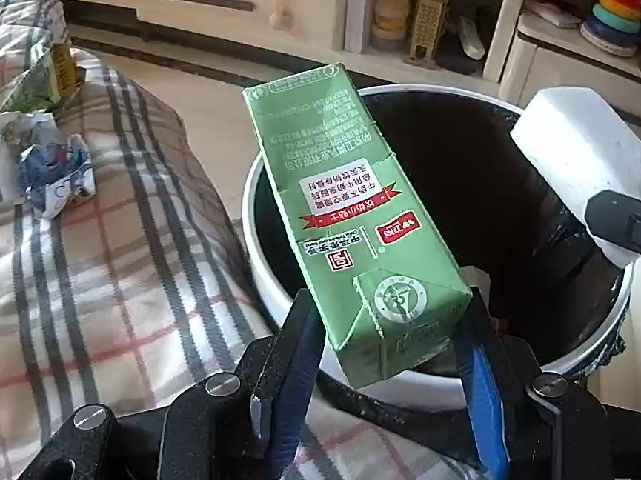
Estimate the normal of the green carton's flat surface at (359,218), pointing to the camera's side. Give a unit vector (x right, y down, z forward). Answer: x=-0.12, y=-0.44, z=-0.89
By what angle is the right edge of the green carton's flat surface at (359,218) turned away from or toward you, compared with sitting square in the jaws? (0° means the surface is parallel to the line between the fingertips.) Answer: 1° toward
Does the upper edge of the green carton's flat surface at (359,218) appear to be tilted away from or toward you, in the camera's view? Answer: away
